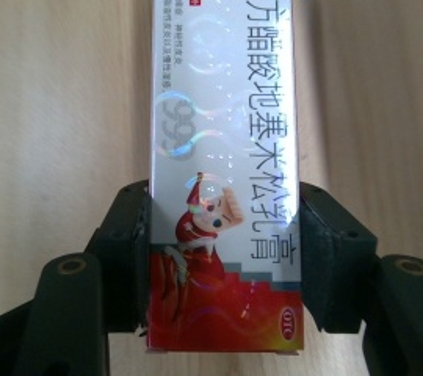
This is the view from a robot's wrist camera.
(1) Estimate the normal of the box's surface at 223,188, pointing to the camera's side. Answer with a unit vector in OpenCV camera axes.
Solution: [0.03, -0.17, -0.99]
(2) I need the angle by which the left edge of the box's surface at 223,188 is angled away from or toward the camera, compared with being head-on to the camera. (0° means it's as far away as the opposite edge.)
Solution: toward by 4°
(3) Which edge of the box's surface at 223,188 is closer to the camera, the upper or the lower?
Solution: lower
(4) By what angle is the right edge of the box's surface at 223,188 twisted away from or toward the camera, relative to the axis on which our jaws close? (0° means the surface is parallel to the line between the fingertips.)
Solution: toward by 2°
